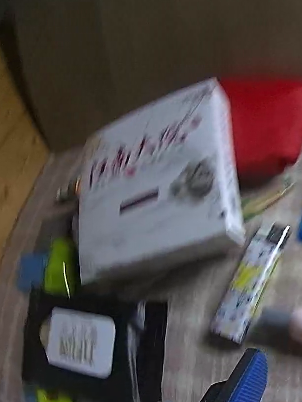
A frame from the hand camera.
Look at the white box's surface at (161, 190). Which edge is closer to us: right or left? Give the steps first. Normal (right, down, forward): [-0.52, -0.33, -0.78]
Result: Right.
